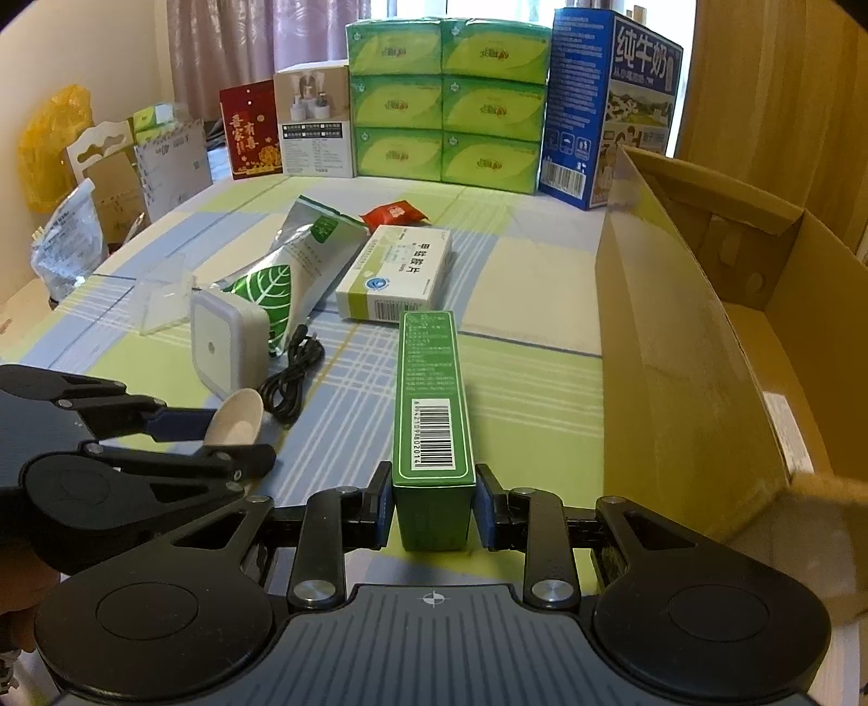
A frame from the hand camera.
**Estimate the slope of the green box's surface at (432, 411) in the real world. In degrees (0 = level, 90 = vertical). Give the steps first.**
Normal (right, down, forward): x=-0.03, y=-0.78, z=-0.63
Up: x=0.02, y=-0.74, z=-0.67
Result: 5°

